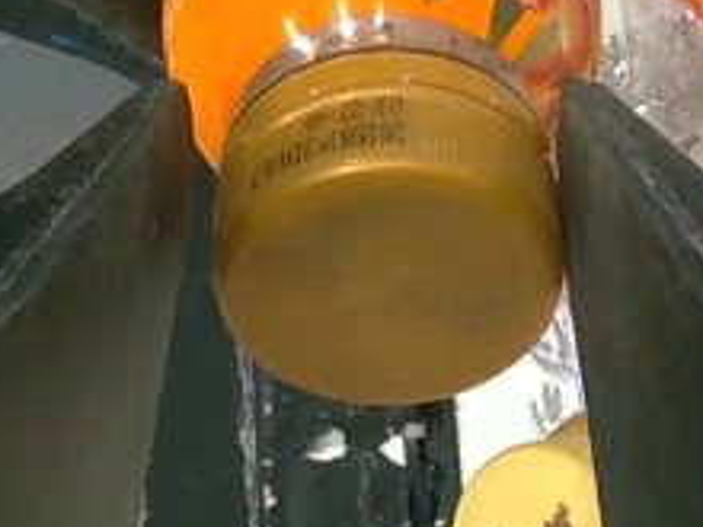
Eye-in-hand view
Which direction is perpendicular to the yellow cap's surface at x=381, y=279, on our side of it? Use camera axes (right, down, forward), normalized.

(-0.04, 0.69, -0.73)

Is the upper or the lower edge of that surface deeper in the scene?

lower

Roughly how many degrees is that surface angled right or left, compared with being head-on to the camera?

2 degrees left

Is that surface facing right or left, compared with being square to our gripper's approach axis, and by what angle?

1 degree left

